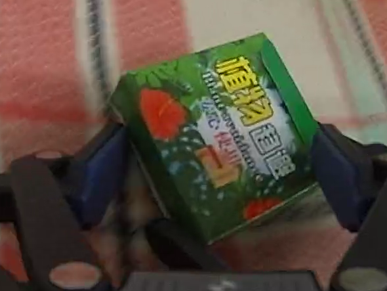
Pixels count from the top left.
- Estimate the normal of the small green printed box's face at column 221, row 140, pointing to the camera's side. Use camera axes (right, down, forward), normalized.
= (0.30, -0.23, -0.93)
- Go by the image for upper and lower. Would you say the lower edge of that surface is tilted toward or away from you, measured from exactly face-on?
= Toward
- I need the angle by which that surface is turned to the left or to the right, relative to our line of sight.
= Right by 21°
